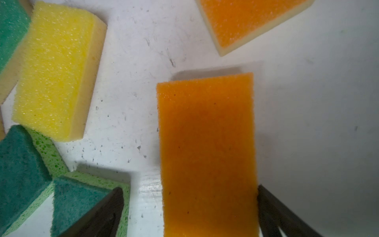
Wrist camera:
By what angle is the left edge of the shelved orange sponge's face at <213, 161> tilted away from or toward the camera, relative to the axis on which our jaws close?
Away from the camera by 11°.
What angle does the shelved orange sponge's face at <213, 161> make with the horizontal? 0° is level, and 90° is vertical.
5°.
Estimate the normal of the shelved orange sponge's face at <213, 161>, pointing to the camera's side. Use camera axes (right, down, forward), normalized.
x=-0.17, y=-0.03, z=-0.99
